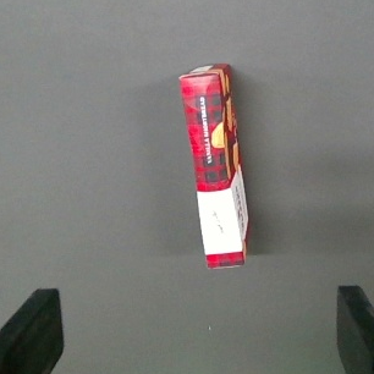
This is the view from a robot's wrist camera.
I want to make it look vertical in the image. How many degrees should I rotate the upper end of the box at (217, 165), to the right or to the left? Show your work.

Ends: upper (203, 65); lower (231, 266)
Result: turn it to the right by 8 degrees

